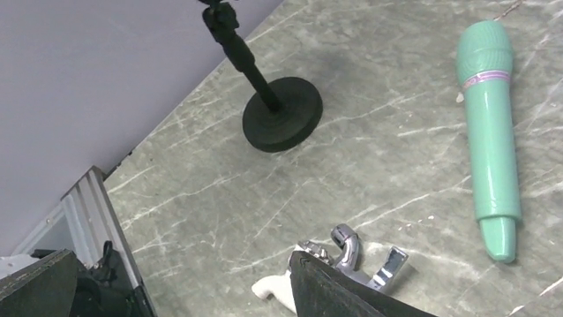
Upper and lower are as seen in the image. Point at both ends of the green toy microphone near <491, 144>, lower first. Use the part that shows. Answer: <502, 262> and <479, 22>
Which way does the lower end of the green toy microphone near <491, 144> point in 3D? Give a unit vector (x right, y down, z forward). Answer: [-0.05, 0.91, -0.42]
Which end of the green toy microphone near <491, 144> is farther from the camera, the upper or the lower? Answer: upper
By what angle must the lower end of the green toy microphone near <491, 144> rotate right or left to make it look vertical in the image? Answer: turn it left by 6°
